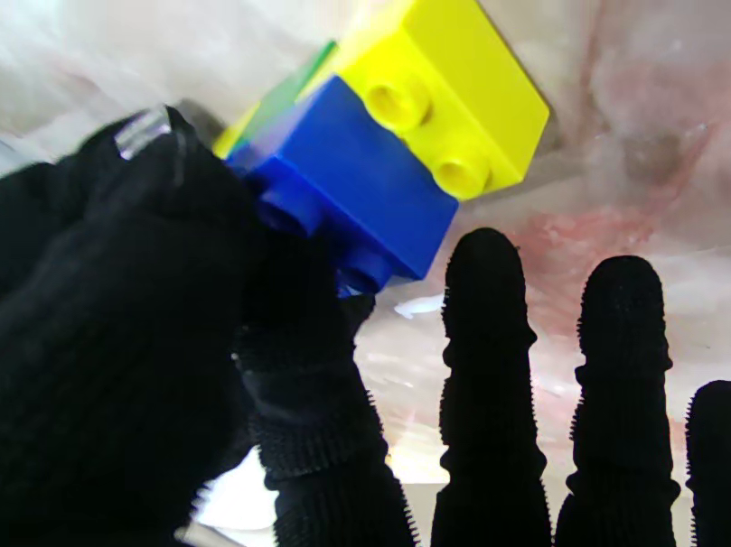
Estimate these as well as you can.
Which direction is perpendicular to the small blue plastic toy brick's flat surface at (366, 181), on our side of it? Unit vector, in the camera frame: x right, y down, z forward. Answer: [0.45, 0.07, -0.89]
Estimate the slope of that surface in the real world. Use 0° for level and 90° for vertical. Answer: 74°.
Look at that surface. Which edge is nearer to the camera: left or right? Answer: Left.
